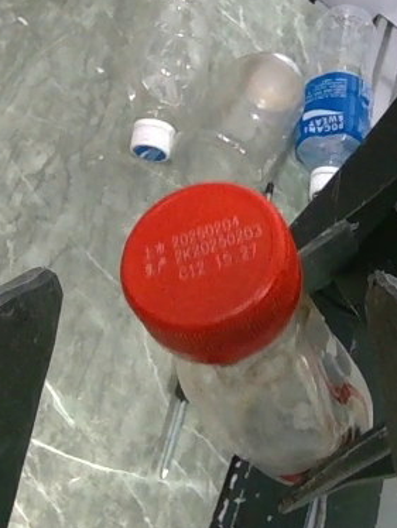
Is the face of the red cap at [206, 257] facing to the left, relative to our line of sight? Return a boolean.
True
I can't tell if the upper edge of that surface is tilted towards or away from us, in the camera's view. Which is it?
Away from us
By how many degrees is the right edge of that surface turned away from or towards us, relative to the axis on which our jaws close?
10° towards us
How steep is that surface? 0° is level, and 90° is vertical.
39°
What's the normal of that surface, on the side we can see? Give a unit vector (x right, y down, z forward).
(-0.23, -0.43, -0.87)
